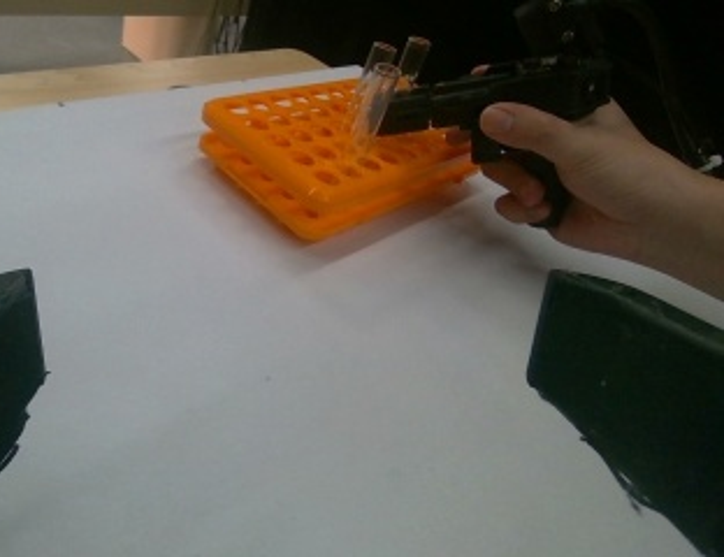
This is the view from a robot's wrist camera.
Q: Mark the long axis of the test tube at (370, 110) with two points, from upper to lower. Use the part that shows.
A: (387, 62) and (354, 154)
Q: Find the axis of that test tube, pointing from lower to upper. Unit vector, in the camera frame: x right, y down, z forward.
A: [0.32, -0.72, -0.62]
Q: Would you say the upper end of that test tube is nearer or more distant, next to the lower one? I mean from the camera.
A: Nearer.
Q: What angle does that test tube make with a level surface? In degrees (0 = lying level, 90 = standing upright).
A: 86°.
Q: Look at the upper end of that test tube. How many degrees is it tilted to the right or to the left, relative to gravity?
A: 3° to the left.
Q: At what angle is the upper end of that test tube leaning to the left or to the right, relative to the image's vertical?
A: 20° to the right.
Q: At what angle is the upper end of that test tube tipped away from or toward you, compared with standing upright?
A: 2° toward me.
